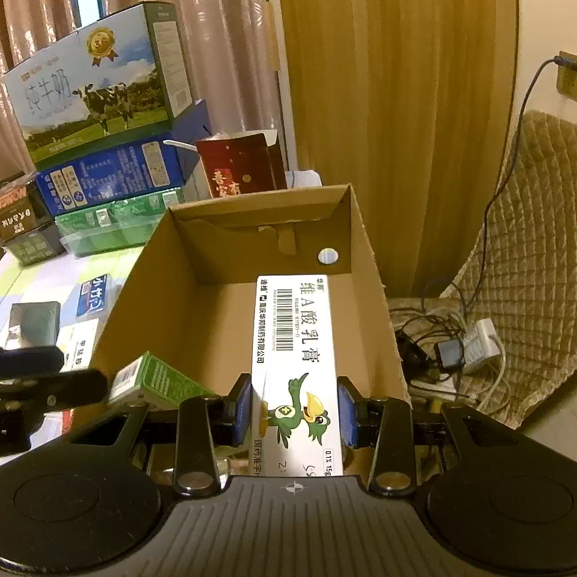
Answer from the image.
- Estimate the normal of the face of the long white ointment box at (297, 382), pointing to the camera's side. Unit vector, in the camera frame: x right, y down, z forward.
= x=-0.05, y=-0.63, z=-0.77
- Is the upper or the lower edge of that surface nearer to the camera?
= lower
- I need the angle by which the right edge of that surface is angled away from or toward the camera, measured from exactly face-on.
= 2 degrees toward
